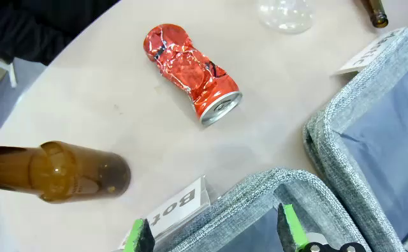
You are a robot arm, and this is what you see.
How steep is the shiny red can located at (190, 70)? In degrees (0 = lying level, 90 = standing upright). 4 deg
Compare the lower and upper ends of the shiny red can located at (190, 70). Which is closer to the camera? lower
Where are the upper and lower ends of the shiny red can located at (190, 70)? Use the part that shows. (152, 28) and (227, 113)
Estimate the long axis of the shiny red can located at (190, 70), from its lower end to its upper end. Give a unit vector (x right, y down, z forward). x=-0.57, y=-0.74, z=0.34
